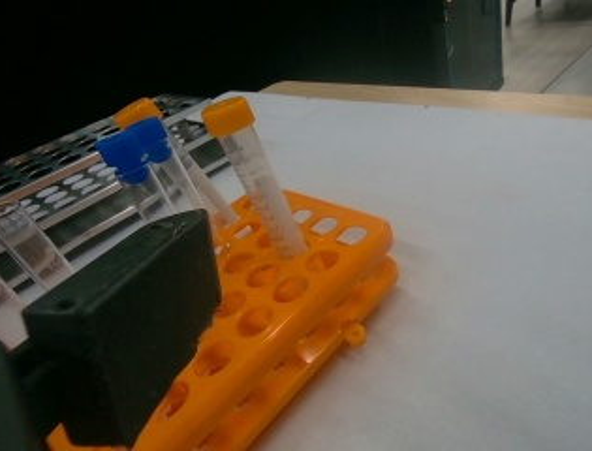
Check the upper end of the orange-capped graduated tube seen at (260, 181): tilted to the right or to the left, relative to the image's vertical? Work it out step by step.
Ends: upper (220, 101); lower (296, 255)
Result: Left.

